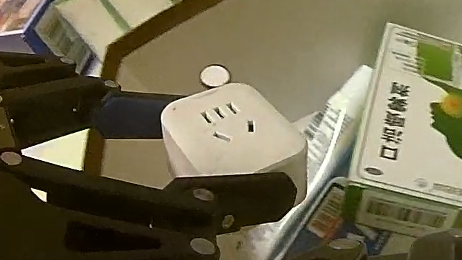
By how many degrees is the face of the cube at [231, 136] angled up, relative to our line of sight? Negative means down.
45
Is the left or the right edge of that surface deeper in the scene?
left
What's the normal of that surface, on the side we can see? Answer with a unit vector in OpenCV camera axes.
[-0.10, -0.71, -0.70]
